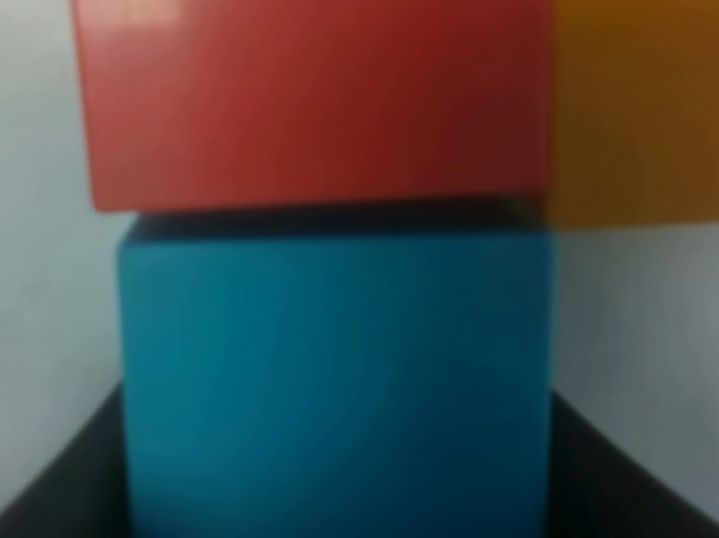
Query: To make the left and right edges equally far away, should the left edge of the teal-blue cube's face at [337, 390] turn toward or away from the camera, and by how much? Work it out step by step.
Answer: Normal (right, down, forward): [0.06, 0.31, -0.95]
Result: Turn it away from the camera by 2 deg.
